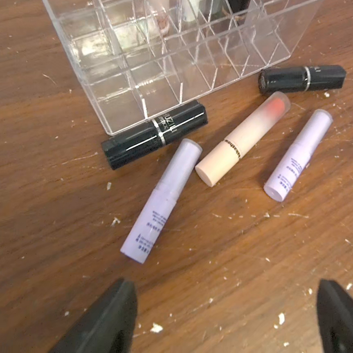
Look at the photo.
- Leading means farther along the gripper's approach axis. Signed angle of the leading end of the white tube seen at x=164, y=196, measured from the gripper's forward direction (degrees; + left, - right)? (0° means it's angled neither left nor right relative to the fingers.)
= -29
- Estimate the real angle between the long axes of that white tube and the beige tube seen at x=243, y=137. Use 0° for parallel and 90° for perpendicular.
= 19 degrees
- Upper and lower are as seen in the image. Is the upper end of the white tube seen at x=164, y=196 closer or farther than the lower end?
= Farther
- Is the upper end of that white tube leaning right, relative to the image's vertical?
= Yes
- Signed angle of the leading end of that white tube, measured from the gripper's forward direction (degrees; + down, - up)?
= -32
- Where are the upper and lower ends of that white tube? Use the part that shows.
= x=195, y=142 and x=130, y=257
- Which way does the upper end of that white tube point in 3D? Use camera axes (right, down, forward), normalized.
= (0.49, -0.83, 0.27)
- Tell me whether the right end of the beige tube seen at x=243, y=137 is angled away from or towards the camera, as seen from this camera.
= Away
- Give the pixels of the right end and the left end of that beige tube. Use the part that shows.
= x=286, y=96 and x=201, y=179
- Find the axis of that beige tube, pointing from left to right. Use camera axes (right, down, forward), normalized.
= (0.74, -0.64, 0.19)
